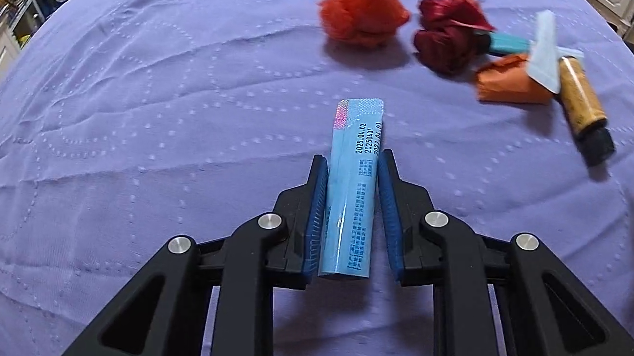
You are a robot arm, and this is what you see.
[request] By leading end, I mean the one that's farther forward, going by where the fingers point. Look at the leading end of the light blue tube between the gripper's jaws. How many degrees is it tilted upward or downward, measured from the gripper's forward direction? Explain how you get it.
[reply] Ends: upper (358, 96); lower (343, 278)
Axis, lower to upper (right, down, forward): x=0.14, y=-0.86, z=0.50
Fingers: x=0.09, y=-0.53, z=0.84
Result: up by 27°
